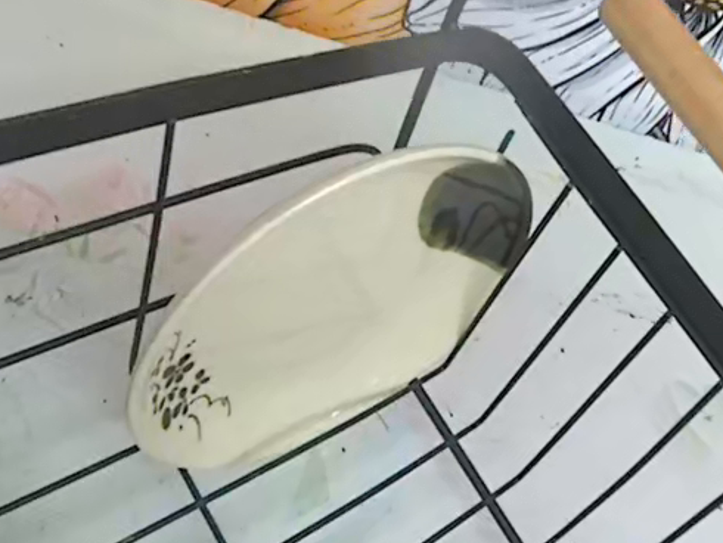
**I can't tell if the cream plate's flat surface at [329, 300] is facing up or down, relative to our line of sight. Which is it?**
down

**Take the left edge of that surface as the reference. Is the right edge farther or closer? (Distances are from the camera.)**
farther

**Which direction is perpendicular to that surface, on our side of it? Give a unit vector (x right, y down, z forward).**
[0.46, 0.74, -0.49]

